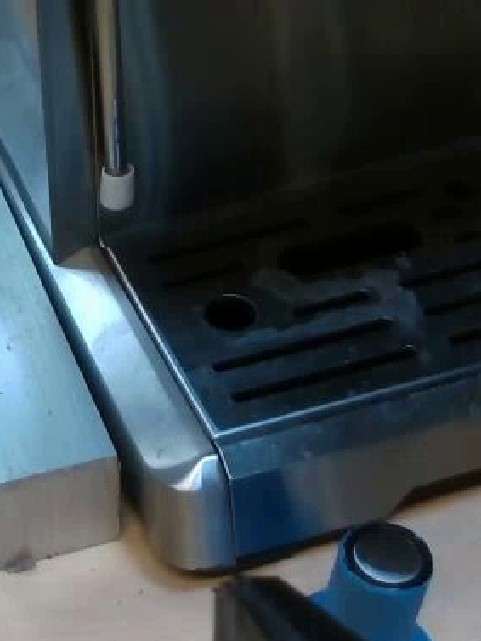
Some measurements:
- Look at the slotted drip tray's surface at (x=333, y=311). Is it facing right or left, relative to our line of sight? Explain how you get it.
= Normal (right, down, forward): [0.07, -0.73, -0.68]
Result: Right.
